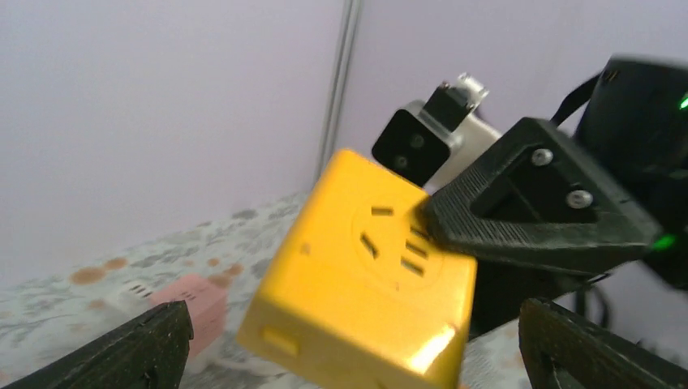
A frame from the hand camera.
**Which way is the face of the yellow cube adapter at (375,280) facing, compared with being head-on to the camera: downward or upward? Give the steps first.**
Normal (right, down, forward): (0.29, -0.55, -0.79)
Result: Upward

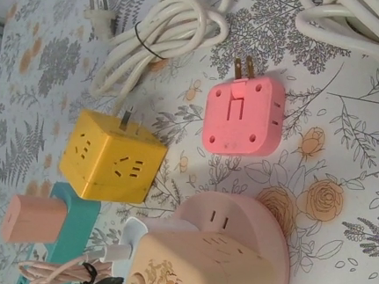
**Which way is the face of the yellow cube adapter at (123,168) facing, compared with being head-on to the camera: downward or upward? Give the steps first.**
Normal (right, down, forward): (0.51, 0.43, -0.75)
Result: Downward

